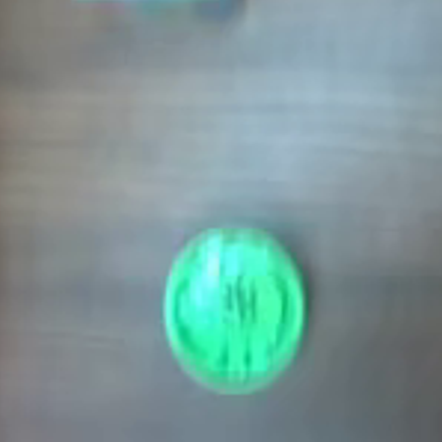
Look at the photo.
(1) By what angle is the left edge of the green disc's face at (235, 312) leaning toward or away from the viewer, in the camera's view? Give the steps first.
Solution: Normal (right, down, forward): x=-0.18, y=0.05, z=-0.98
Result: 10° away
